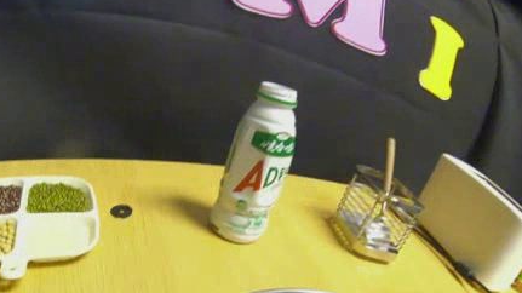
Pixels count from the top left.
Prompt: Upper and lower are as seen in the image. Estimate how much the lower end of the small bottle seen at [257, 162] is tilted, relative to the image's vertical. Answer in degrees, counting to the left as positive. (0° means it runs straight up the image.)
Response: 17

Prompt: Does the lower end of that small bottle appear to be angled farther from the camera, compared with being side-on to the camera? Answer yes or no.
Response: Yes

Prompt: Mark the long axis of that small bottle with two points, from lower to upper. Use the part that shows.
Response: [230, 240] and [278, 84]

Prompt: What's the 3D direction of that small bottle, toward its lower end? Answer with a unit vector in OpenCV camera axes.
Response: (-0.29, 0.94, 0.19)

